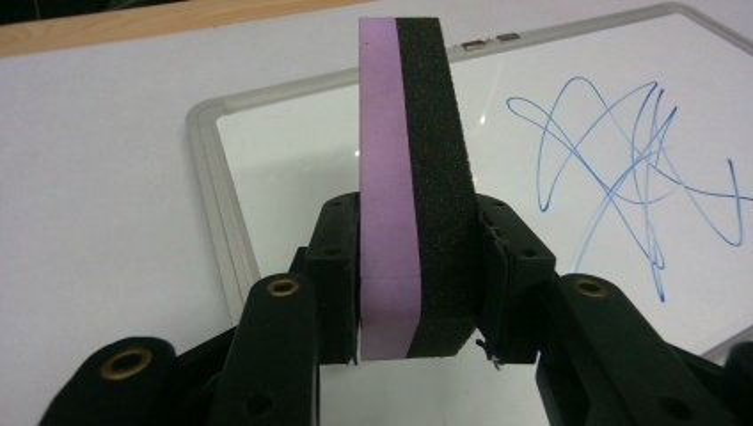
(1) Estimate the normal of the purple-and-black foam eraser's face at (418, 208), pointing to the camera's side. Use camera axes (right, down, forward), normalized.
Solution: [0.05, -0.41, -0.91]
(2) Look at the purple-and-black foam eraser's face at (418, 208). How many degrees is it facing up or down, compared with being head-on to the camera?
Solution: 25° up
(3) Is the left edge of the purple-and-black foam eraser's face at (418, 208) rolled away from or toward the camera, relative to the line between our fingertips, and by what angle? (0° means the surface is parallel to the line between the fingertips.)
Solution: 3° toward the camera
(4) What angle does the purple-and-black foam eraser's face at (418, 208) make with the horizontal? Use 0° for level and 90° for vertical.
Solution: 12°
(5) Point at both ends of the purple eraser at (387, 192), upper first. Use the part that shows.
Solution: (381, 18) and (392, 359)
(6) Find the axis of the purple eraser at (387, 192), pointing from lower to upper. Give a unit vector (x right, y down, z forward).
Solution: [-0.02, -0.91, 0.42]
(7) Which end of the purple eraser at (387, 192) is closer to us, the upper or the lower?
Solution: the lower end
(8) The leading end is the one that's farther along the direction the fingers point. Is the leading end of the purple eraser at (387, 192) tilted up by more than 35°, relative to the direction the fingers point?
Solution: yes
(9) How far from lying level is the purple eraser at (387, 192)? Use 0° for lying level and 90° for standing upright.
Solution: 11°
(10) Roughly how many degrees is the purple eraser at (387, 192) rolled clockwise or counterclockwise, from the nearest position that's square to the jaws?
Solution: 1° counterclockwise
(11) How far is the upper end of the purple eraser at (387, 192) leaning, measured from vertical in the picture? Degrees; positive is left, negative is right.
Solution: 2
